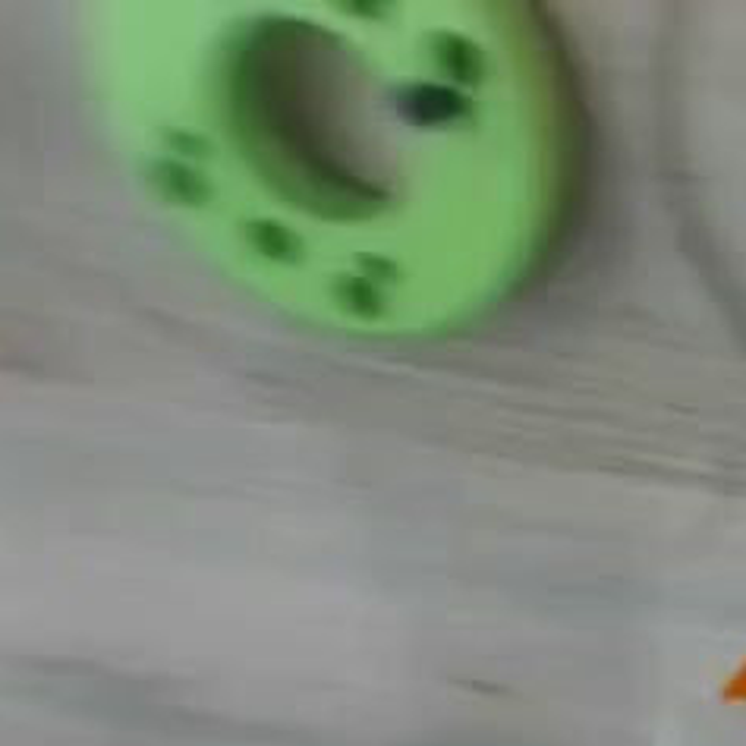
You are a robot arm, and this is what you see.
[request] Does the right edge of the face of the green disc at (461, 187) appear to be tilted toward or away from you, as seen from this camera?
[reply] toward
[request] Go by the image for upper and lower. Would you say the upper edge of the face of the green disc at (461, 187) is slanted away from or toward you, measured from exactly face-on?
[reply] toward
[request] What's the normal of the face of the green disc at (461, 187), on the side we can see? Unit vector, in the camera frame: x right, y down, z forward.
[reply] [-0.47, 0.44, -0.77]
